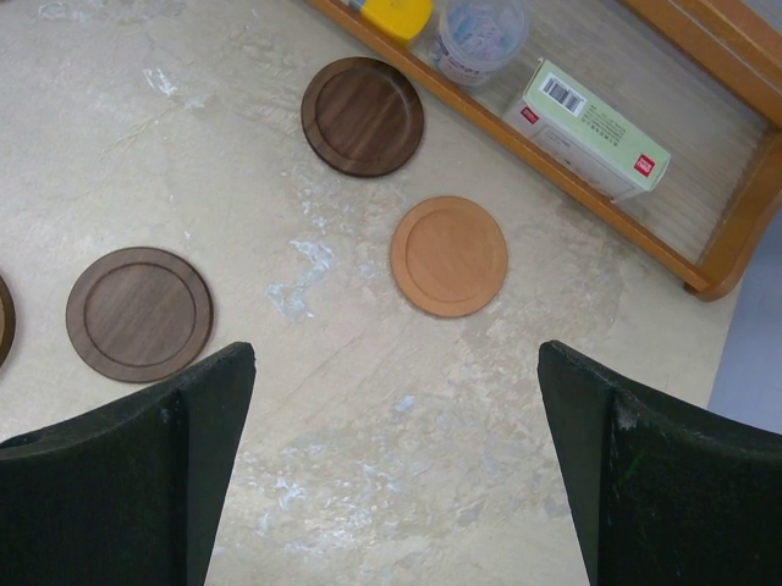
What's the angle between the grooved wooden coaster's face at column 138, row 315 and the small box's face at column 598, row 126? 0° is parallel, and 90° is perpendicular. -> 6 degrees
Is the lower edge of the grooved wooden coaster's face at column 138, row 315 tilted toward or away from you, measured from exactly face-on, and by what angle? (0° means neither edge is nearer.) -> 1 degree toward me
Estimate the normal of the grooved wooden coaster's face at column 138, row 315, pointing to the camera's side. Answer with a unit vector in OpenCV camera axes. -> [0.19, -0.06, -0.98]
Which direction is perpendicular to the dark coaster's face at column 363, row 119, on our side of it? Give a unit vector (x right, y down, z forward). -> [0.18, -0.07, -0.98]
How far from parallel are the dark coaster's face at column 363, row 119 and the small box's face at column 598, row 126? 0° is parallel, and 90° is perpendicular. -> 6 degrees
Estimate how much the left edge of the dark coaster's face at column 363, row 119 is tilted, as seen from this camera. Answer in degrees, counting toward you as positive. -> 8
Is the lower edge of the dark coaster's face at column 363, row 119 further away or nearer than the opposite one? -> nearer
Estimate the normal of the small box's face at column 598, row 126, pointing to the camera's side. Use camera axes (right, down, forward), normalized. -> [0.10, -0.01, -0.99]
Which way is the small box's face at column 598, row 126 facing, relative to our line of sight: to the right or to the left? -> to the right
